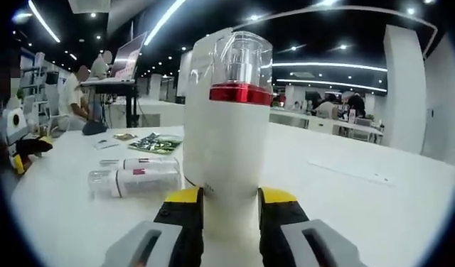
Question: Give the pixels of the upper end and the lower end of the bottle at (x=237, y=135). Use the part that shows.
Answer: (x=247, y=32) and (x=224, y=237)

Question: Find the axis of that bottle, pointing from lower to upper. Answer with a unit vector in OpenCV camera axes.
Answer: (0.11, -0.98, -0.14)

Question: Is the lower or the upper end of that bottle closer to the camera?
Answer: the upper end

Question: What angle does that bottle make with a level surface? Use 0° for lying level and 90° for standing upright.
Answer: 86°

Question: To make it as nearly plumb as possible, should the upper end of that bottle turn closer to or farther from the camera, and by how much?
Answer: turn it closer to the camera by 4°

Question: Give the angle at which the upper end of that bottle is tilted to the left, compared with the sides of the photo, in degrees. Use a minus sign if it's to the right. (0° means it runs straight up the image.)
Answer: -7

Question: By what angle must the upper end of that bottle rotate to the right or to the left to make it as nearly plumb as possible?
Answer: 0°

